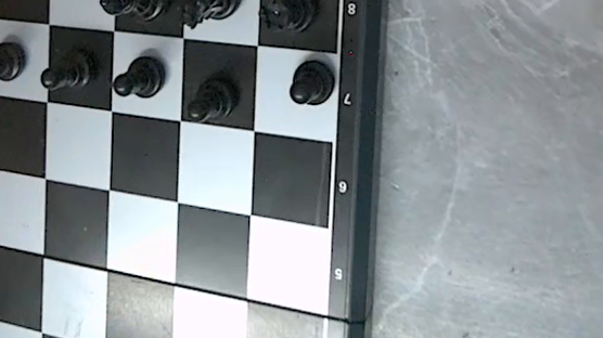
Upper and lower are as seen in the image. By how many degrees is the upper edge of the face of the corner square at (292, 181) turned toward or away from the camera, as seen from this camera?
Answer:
Toward the camera by 17°
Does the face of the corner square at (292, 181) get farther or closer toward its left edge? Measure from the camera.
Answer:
Farther
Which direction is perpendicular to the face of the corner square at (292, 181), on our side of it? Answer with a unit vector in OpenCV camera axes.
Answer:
[-0.28, 0.27, -0.92]
